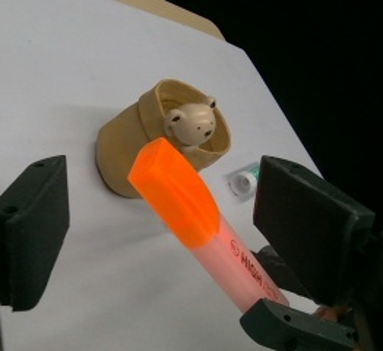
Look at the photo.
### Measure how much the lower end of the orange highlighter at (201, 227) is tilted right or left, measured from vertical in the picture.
right by 38°

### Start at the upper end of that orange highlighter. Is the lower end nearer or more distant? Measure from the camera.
more distant

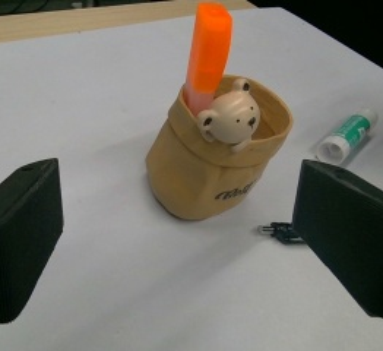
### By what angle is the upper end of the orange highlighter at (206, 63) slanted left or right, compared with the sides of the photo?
right by 13°

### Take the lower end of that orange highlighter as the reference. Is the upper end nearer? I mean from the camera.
yep

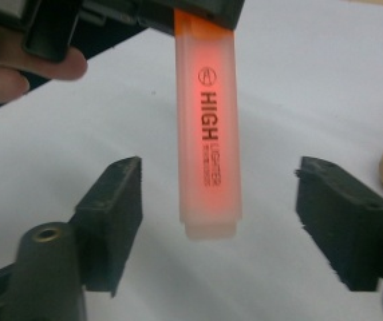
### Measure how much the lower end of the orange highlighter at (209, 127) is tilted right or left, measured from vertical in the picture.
right by 4°

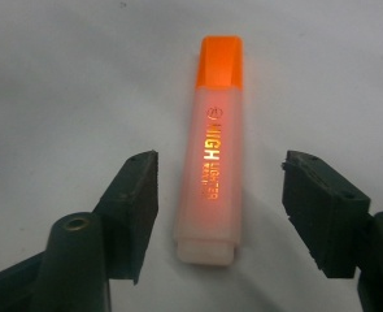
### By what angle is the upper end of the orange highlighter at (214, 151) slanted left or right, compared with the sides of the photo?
right by 4°

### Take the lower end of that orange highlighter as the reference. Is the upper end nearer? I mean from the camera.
nope

